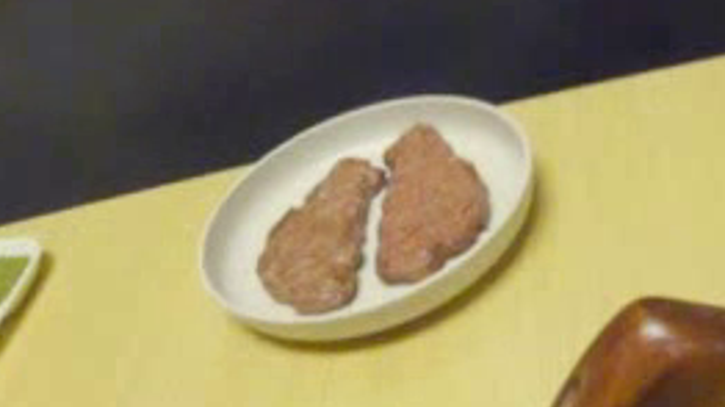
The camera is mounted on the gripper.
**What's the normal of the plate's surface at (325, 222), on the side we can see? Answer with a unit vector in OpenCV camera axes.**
x=-0.41, y=-0.72, z=-0.56

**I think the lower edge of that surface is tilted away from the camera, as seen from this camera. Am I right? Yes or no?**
No.

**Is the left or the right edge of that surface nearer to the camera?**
Right.

